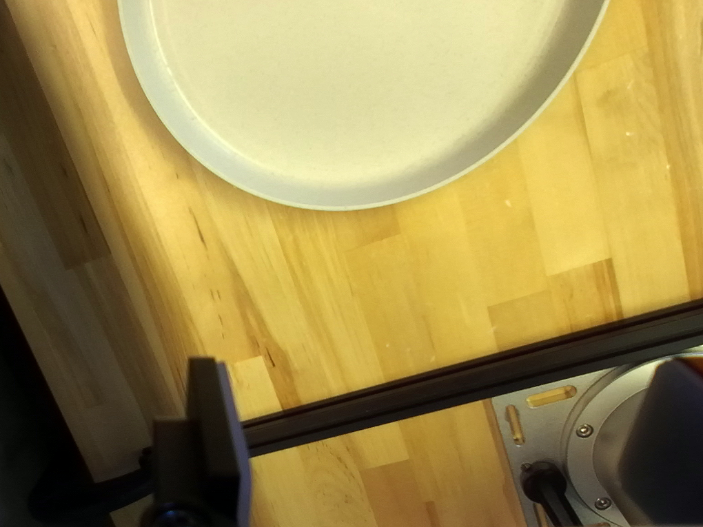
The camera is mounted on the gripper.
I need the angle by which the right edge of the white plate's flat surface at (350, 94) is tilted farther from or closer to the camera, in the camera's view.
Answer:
4 degrees farther from the camera
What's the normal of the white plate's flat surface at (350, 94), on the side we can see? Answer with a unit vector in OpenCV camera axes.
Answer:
x=0.08, y=0.25, z=-0.96
